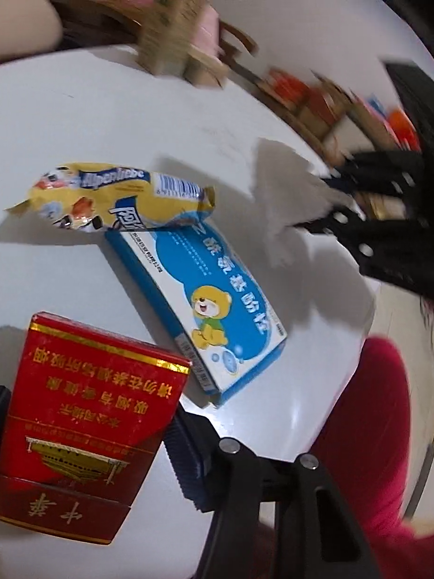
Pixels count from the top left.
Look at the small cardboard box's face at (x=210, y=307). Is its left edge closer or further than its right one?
Closer

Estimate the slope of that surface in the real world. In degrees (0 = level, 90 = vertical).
3°

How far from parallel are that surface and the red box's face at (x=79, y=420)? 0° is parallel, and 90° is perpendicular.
18°

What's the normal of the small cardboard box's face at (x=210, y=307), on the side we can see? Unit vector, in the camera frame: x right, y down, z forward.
[0.47, -0.35, -0.81]

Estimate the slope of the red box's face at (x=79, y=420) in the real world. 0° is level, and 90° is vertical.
20°

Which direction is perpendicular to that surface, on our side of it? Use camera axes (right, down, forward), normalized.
[0.45, -0.06, -0.89]

